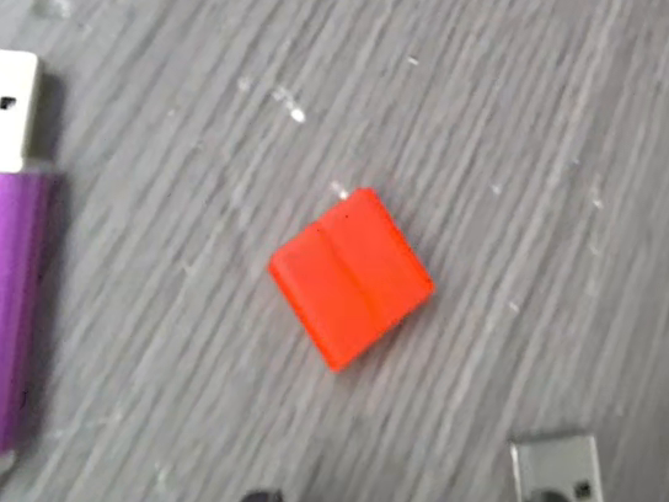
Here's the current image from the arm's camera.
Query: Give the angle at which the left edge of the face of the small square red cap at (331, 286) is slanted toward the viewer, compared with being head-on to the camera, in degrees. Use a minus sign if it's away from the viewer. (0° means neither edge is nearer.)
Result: 6
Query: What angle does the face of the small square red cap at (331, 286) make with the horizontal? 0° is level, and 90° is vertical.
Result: 2 degrees.
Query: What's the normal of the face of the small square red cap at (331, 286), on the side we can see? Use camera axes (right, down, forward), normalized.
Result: (0.12, -0.03, -0.99)
